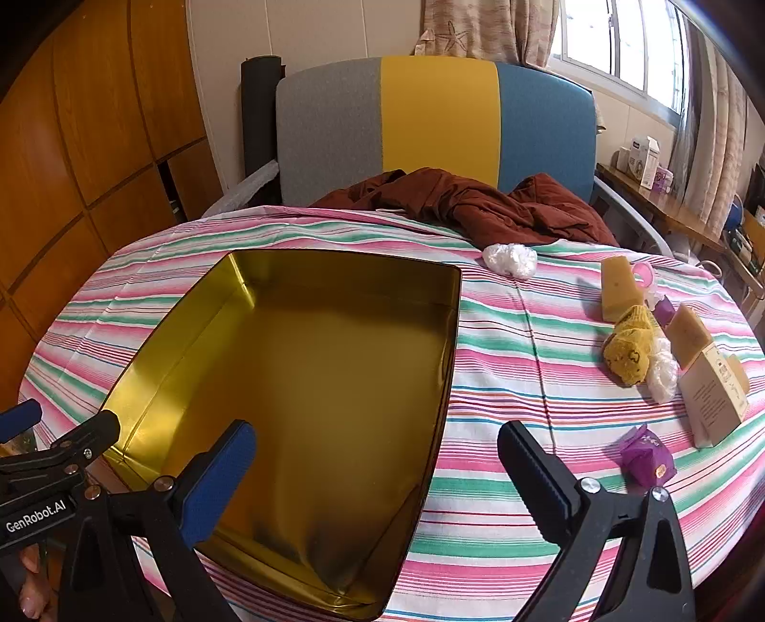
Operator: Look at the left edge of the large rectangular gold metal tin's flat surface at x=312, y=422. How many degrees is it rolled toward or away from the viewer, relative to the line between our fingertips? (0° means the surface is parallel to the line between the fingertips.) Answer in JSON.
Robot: {"direction": "away", "degrees": 5}
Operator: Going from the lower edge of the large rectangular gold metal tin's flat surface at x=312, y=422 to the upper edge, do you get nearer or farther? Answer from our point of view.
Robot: farther
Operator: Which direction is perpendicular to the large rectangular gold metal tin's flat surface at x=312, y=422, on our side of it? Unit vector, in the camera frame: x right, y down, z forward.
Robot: (-0.06, -0.72, -0.69)
